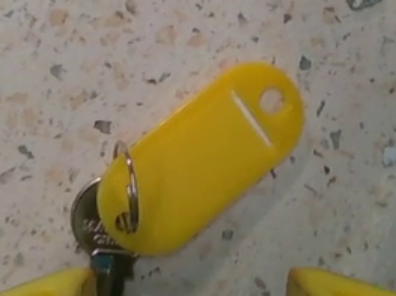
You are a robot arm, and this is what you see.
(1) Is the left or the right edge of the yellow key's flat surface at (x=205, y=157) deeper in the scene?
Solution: Right.
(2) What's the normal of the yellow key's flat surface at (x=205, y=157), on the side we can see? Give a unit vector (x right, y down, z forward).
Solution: [0.28, 0.05, -0.96]
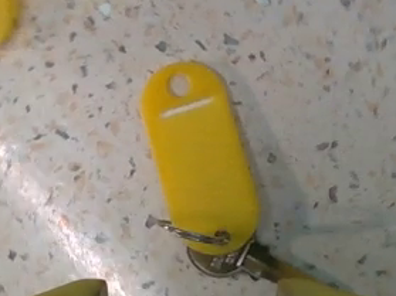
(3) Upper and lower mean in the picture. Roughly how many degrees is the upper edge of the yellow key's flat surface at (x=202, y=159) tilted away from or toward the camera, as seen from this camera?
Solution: 0°.
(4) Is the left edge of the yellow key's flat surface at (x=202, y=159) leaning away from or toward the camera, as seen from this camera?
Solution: Away.
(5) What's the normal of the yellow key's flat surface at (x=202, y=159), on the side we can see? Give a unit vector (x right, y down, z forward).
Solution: [-0.18, -0.03, -0.98]
